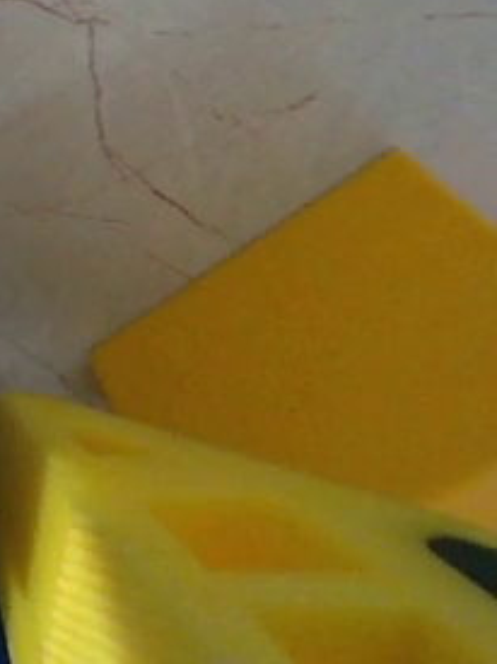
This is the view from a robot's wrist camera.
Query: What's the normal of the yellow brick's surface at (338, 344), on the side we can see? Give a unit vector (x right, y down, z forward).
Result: [-0.37, -0.36, -0.86]
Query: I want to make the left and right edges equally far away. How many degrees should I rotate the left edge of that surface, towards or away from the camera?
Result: turn it towards the camera by 20 degrees
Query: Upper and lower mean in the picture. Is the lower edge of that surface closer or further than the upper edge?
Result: closer
